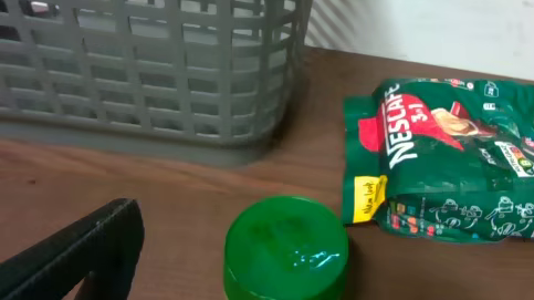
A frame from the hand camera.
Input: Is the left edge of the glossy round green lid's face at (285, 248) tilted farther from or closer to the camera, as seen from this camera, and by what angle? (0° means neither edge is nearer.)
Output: closer to the camera by 2 deg
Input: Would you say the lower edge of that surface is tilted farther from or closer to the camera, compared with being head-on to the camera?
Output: closer to the camera
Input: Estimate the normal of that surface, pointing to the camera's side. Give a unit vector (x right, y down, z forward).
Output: (0.01, -0.77, -0.63)
